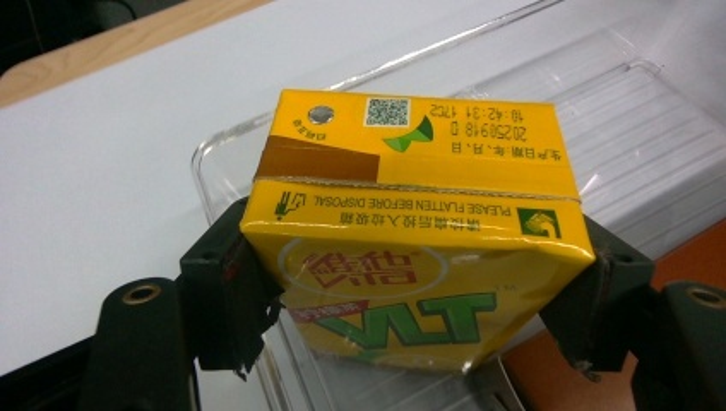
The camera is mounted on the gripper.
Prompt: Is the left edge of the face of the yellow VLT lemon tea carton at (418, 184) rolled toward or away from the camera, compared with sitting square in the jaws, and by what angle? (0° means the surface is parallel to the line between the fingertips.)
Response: 1° away from the camera.

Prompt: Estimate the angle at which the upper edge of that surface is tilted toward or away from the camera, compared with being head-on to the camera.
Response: 35° away from the camera.

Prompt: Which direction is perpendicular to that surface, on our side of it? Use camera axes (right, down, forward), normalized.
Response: x=-0.01, y=-0.52, z=-0.85

